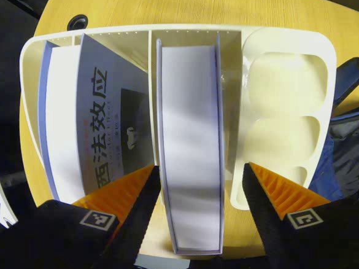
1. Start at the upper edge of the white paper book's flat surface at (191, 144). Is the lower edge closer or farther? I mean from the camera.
farther
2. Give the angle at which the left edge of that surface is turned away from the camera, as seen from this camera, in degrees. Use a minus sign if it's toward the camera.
1
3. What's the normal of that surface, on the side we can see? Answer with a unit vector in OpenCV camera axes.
x=-0.08, y=0.18, z=-0.98
